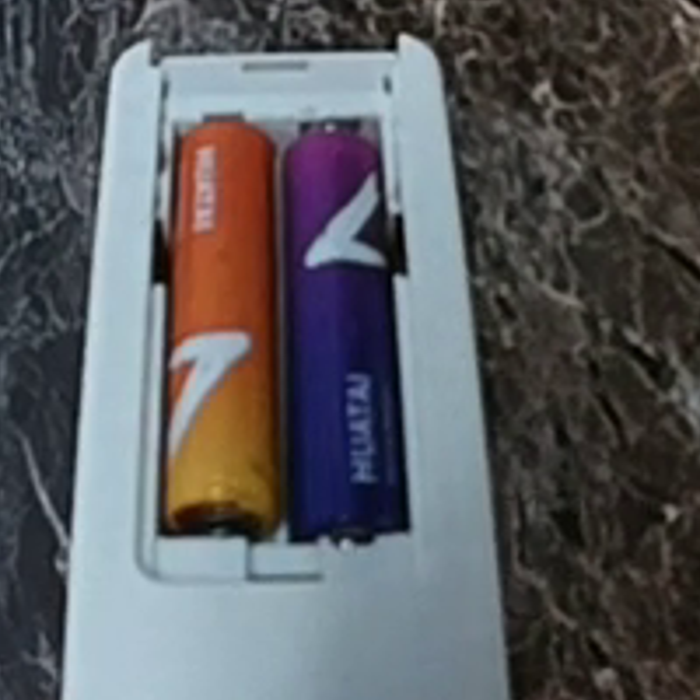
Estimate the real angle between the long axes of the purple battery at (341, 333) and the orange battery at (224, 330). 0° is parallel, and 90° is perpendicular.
2 degrees.
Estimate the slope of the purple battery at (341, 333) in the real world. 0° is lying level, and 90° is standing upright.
26 degrees.
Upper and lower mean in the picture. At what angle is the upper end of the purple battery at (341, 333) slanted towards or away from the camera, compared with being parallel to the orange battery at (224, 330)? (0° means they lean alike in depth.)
0 degrees.
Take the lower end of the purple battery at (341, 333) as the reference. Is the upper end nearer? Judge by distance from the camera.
No.
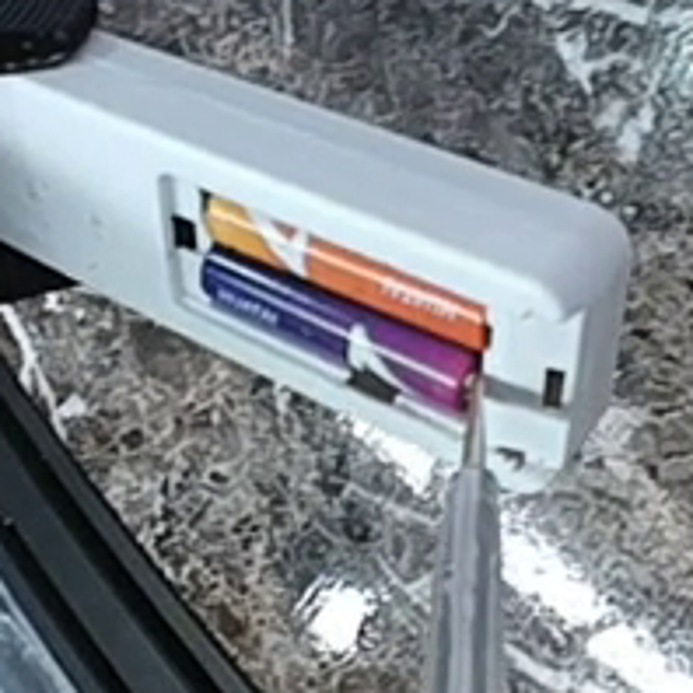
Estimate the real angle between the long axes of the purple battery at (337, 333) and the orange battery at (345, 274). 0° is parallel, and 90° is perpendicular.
1 degree.
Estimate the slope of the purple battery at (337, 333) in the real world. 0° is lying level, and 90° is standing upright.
10 degrees.
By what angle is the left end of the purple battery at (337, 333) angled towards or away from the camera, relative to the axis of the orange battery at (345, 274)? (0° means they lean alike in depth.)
0 degrees.
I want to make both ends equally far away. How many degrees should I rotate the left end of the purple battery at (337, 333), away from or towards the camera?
Turn it 26 degrees towards the camera.
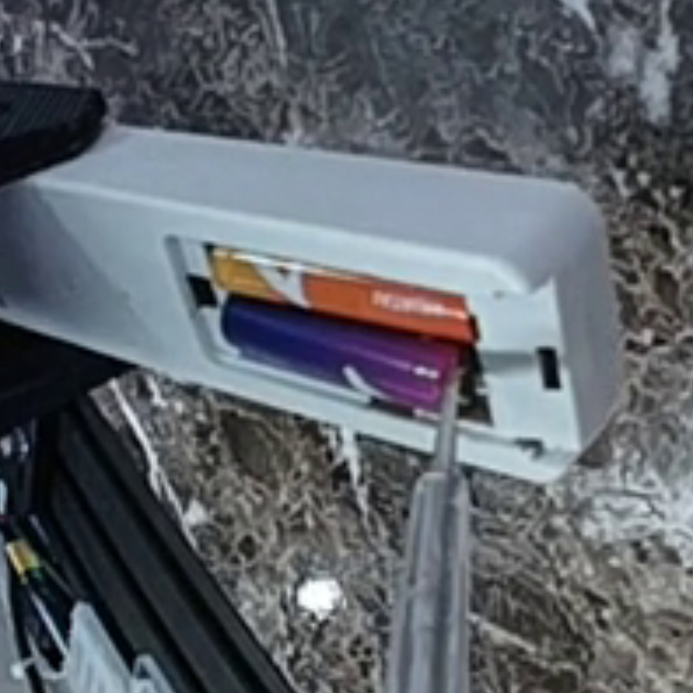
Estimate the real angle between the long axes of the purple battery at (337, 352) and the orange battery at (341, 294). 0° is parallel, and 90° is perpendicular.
2 degrees.
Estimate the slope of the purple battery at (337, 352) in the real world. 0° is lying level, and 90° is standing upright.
18 degrees.
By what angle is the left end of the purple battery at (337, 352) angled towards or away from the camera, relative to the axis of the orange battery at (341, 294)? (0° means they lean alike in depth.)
0 degrees.
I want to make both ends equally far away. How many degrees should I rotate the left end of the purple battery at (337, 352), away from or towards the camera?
Turn it 36 degrees towards the camera.
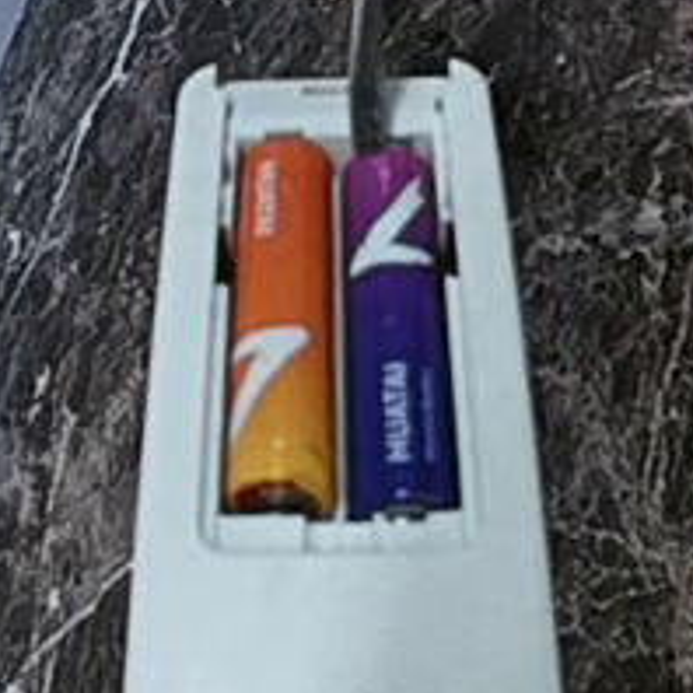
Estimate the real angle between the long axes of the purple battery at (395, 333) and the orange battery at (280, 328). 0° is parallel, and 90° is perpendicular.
0 degrees.
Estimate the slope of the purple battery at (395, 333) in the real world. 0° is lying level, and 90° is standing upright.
3 degrees.
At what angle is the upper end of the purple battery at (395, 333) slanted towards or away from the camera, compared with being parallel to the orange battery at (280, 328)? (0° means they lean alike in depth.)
0 degrees.
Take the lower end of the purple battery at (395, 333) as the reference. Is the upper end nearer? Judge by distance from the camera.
No.
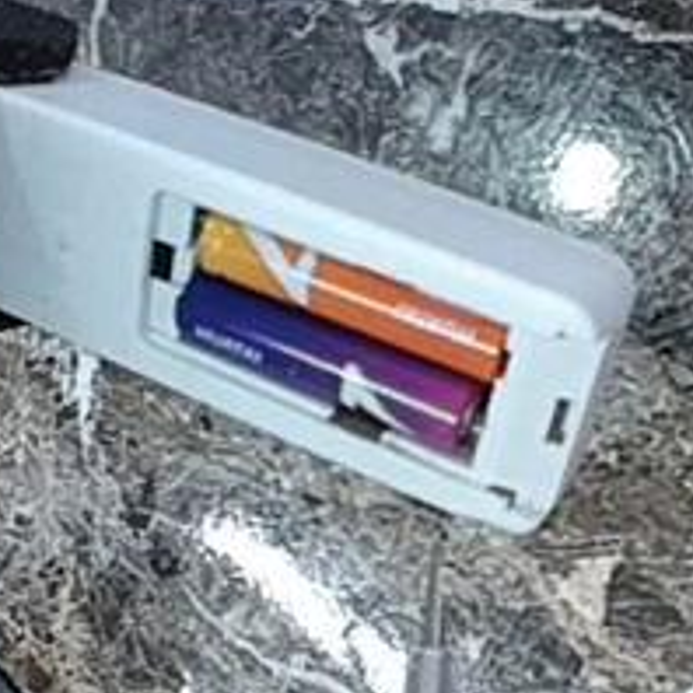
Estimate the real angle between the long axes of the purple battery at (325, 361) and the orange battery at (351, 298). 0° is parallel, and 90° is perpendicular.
1 degree.
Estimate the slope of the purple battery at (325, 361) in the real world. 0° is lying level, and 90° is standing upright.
14 degrees.
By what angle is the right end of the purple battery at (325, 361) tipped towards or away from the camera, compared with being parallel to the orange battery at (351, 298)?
0 degrees.
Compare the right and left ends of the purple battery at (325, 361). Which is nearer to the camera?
Right.
